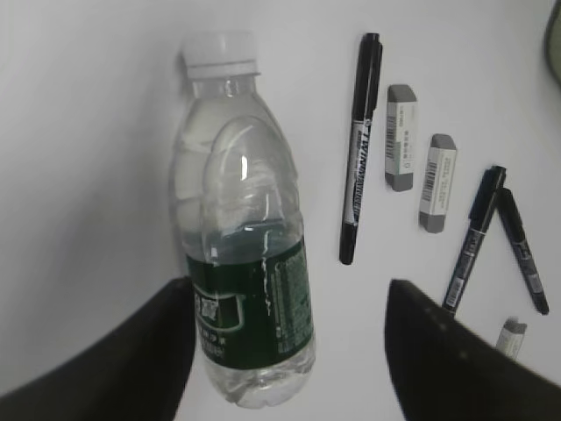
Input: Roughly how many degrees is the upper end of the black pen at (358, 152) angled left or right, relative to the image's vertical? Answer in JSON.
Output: {"direction": "right", "degrees": 7}
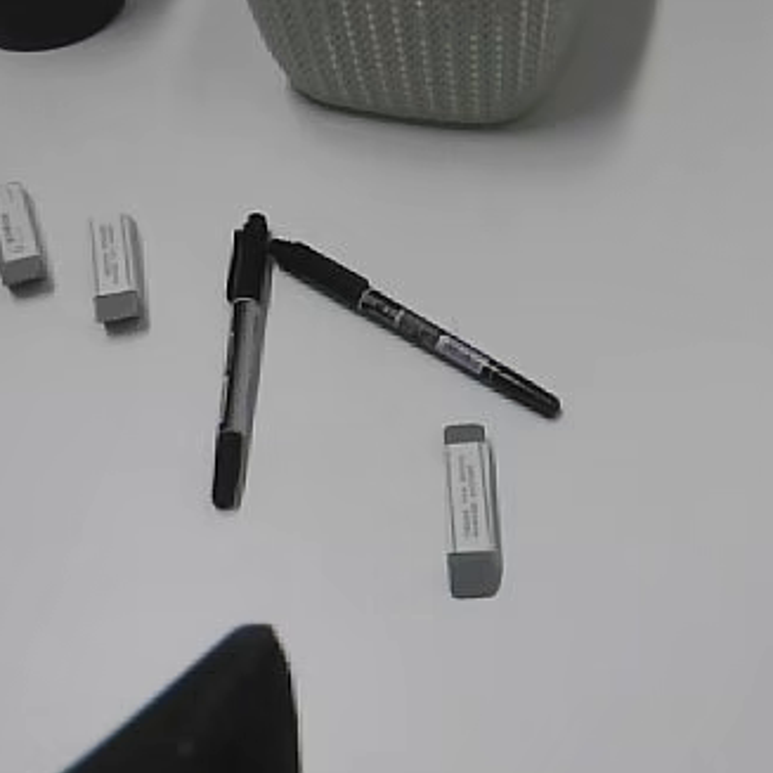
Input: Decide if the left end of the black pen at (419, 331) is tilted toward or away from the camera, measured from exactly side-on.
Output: away
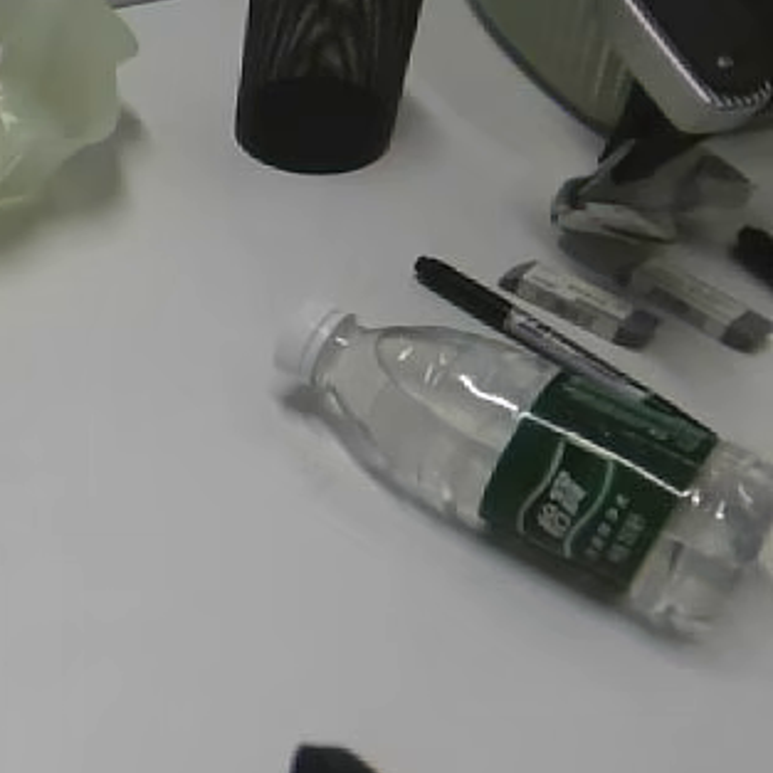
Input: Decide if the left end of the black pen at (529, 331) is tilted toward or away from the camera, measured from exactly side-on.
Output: away
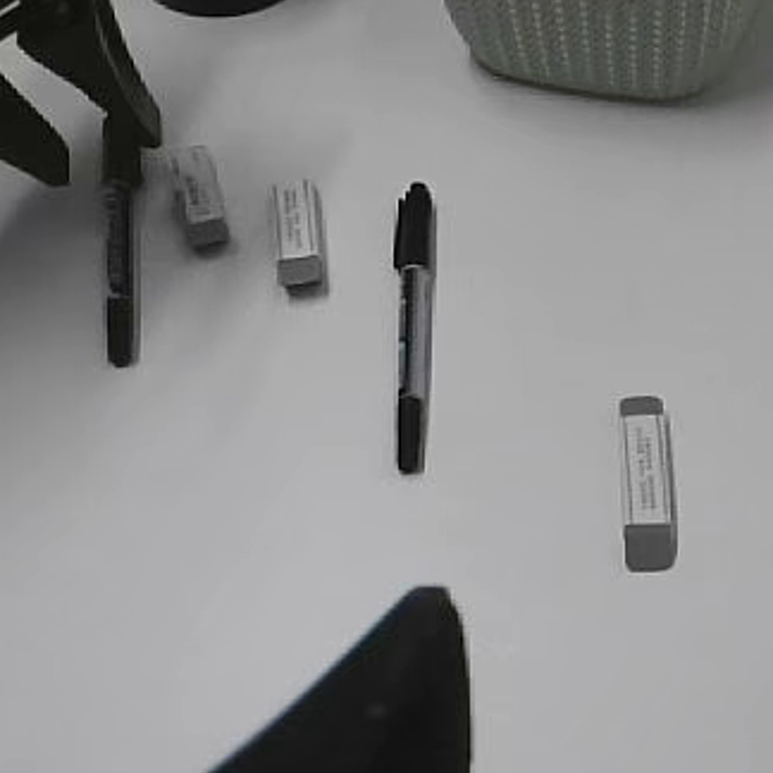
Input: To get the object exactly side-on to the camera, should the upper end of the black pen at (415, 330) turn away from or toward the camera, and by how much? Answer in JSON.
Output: {"turn": "toward", "degrees": 42}
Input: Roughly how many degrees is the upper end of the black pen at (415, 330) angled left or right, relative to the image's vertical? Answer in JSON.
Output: {"direction": "right", "degrees": 1}
